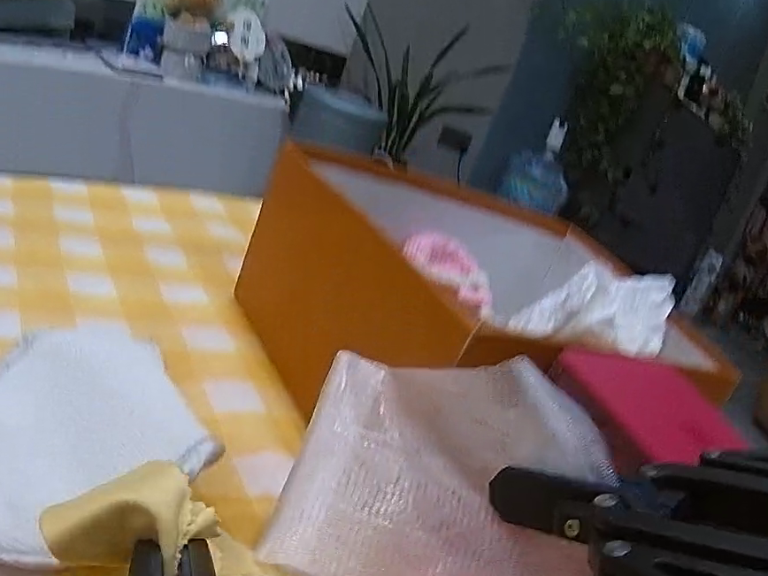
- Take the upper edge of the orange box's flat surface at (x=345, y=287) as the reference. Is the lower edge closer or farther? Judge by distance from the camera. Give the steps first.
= Normal (right, down, forward): (-0.80, -0.10, -0.60)
Result: Closer.
